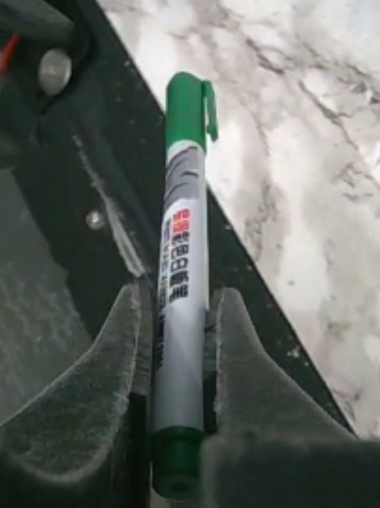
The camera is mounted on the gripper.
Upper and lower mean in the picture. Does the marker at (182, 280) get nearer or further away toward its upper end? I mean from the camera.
further away
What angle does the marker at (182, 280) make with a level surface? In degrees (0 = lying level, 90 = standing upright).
37°
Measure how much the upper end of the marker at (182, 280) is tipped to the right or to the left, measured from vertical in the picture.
2° to the right
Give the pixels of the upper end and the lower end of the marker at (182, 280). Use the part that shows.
(188, 74) and (176, 497)
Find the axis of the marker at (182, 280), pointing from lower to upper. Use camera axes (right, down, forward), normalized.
x=0.01, y=-0.62, z=0.79
